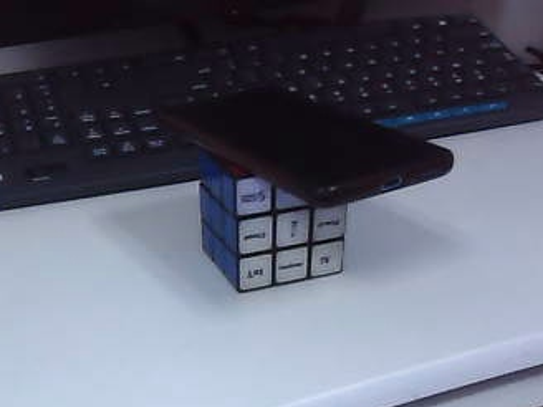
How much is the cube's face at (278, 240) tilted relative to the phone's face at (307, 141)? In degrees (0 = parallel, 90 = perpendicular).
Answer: 87 deg
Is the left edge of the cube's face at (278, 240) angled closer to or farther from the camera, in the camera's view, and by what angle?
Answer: closer by 24 deg
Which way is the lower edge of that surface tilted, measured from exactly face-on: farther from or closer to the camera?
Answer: farther
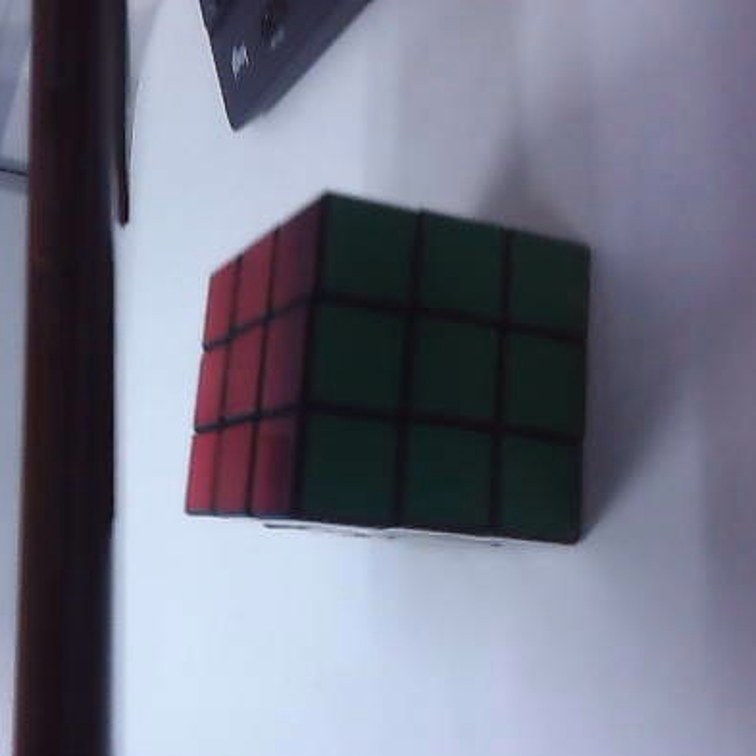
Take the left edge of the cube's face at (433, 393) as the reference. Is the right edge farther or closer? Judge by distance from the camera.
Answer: farther
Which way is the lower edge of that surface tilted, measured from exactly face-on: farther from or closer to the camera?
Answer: closer
